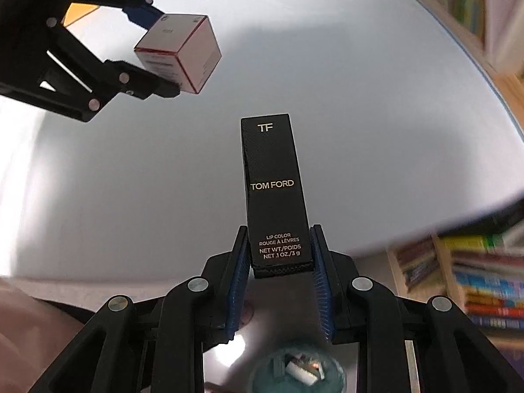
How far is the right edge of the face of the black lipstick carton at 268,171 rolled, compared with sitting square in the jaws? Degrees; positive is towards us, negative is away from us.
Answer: 2
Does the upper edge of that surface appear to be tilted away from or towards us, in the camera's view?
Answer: away
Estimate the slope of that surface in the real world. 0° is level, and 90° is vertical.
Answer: 4°
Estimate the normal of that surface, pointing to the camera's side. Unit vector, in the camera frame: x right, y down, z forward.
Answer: x=-0.09, y=-0.31, z=-0.95
